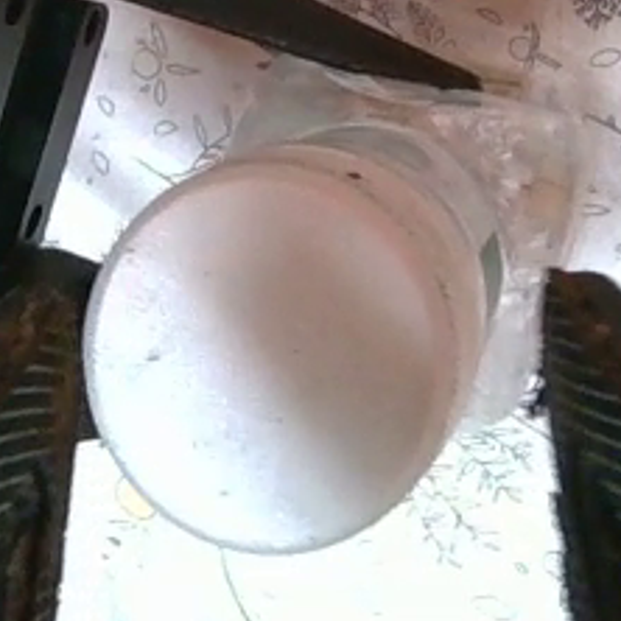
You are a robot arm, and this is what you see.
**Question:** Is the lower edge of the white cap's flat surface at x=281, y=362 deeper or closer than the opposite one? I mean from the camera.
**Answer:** deeper

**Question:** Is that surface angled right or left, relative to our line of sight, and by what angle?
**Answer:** 13 degrees left

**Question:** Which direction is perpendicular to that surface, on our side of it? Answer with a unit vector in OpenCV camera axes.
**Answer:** (-0.19, 0.17, -0.97)

